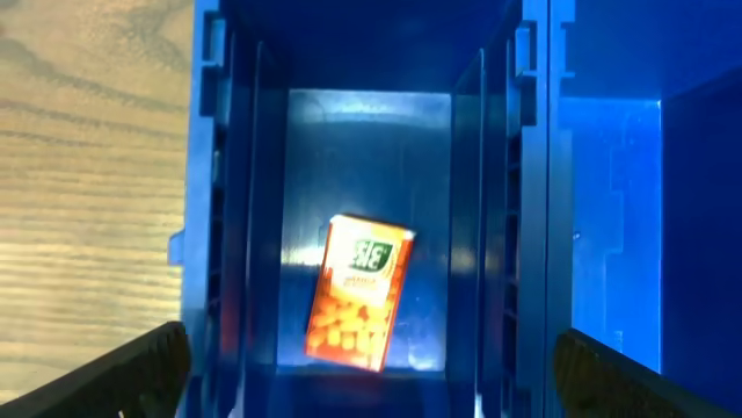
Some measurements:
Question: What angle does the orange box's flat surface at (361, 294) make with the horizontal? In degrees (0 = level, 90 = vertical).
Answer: 4 degrees

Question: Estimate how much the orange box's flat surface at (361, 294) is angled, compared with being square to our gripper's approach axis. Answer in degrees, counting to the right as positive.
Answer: 0

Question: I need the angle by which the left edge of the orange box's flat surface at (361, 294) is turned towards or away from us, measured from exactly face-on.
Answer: Away from us by 4 degrees

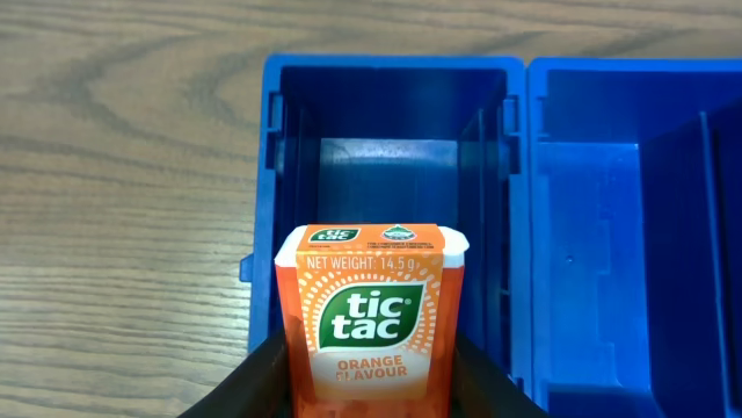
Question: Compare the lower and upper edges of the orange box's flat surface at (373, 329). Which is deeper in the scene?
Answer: The lower edge

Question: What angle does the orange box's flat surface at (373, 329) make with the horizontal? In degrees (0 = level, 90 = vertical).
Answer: 25 degrees

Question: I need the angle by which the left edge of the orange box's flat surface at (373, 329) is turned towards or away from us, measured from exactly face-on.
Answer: 0 degrees

